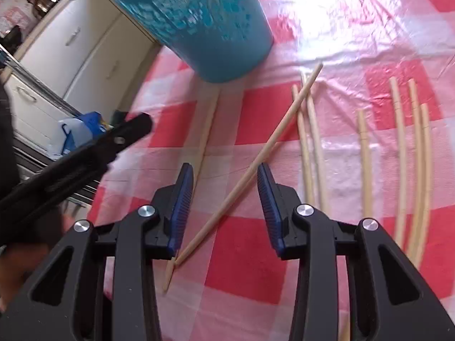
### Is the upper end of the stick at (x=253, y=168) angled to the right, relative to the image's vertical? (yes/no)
yes

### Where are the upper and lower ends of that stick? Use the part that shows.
(x=321, y=63) and (x=176, y=265)

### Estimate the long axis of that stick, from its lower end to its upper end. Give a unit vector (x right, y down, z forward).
x=0.59, y=-0.81, z=-0.05

